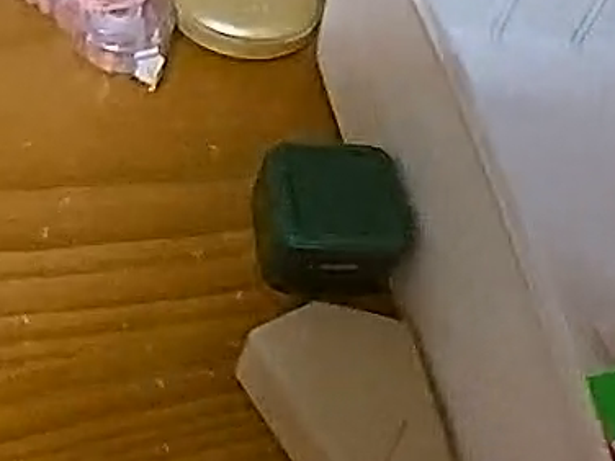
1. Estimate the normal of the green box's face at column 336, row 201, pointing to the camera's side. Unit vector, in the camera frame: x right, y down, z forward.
[0.24, -0.54, -0.81]
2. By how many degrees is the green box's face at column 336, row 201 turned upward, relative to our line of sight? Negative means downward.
36
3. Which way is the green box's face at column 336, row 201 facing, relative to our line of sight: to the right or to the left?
right
